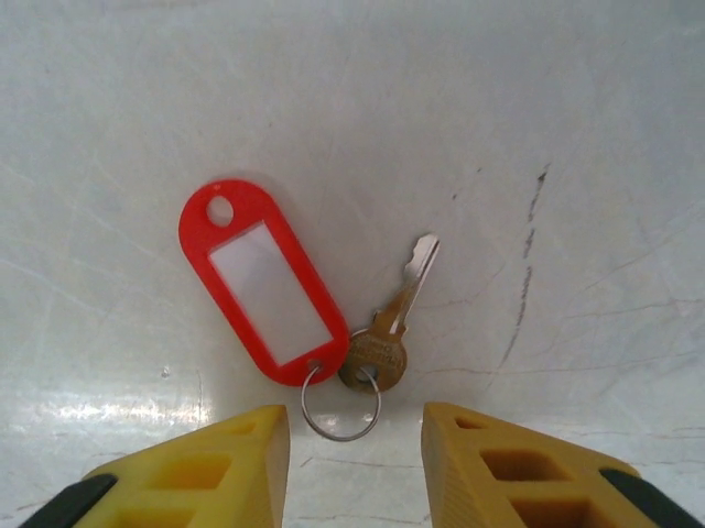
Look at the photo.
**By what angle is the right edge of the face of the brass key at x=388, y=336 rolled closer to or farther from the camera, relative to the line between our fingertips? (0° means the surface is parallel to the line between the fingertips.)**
Farther from the camera by 3°

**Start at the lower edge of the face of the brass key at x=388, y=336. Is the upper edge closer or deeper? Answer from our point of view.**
Closer

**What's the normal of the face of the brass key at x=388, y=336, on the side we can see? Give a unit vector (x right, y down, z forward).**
x=0.05, y=0.15, z=-0.99

